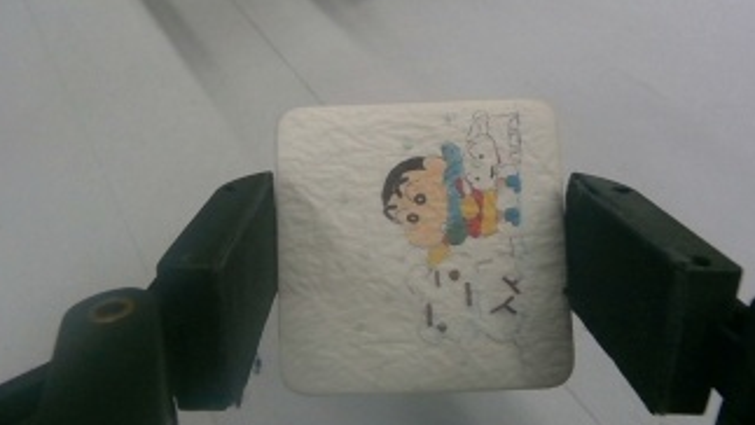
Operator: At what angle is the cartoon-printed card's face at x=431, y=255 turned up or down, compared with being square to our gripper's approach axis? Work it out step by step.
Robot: Normal (right, down, forward): x=-0.07, y=-0.06, z=-1.00
Fingers: x=-0.01, y=-0.36, z=0.93
Result: 25 degrees up
